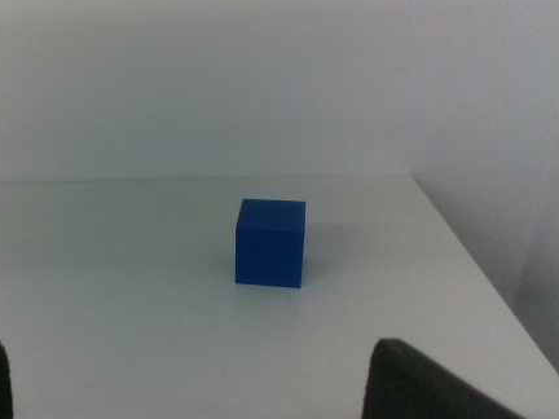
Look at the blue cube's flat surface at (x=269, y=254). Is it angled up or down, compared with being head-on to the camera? down
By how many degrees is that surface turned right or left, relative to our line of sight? left by 3°
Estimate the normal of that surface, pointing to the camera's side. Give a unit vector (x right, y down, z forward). x=-0.03, y=0.52, z=-0.86
